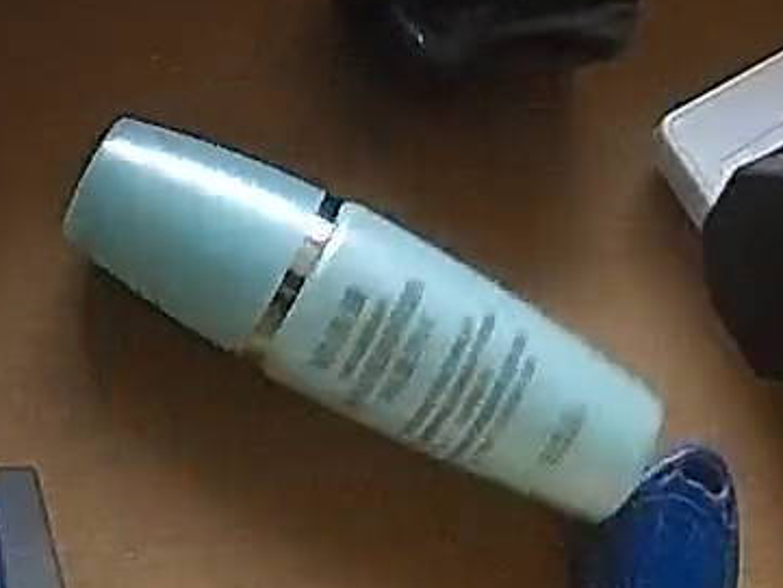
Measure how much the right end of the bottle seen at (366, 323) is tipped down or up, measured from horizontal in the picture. Down by 29 degrees.
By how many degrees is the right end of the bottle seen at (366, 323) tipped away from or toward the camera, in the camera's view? Away by 4 degrees.
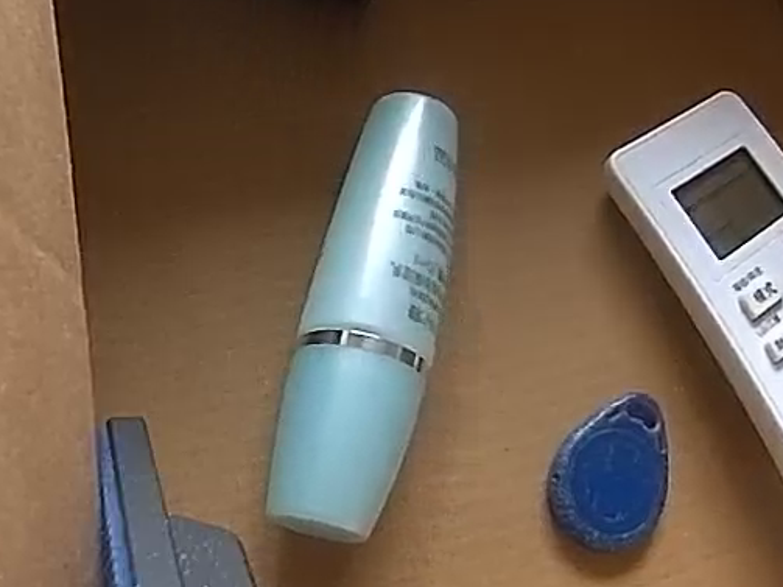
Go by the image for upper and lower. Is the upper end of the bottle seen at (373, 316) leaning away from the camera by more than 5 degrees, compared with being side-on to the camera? Yep.
